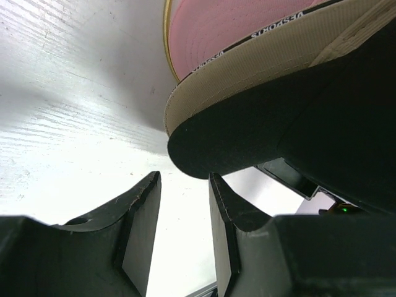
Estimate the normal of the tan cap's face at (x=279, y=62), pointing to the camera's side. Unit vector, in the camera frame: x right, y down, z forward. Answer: [-0.46, 0.48, -0.75]
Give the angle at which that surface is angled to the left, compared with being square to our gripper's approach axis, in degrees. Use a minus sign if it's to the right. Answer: 29
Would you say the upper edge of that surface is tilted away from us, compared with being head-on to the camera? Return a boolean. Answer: False
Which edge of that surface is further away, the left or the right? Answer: Left
